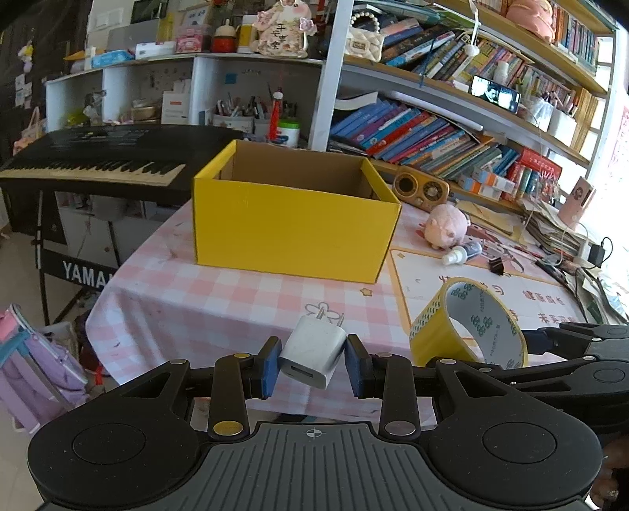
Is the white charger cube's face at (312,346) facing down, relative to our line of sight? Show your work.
Normal (right, down, forward): [-0.04, -0.75, -0.66]
Result: no
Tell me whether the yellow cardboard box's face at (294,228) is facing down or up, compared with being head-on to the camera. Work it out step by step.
Normal (right, down, forward): [0.04, 0.56, -0.83]
Result: down
